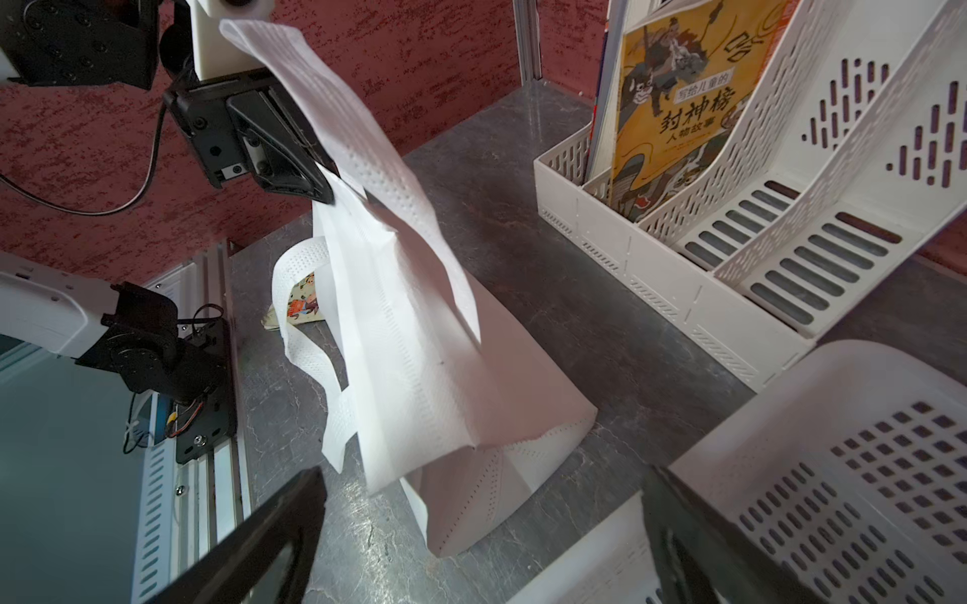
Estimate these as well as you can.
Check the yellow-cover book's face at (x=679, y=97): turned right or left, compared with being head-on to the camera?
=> right
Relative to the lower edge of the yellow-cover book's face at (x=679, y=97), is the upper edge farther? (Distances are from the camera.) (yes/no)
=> no
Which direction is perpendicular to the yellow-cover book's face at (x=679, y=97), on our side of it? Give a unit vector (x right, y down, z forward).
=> (0.29, 0.75, -0.59)
